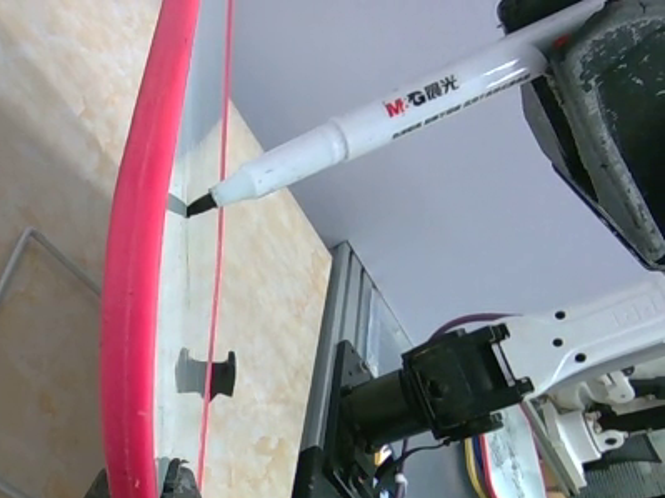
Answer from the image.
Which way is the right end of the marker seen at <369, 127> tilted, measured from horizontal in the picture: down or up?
up
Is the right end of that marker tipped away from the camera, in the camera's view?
yes
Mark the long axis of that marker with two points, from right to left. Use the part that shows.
<607, 14> and <187, 213>
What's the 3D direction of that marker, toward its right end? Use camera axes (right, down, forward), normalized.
[0.90, -0.39, 0.20]
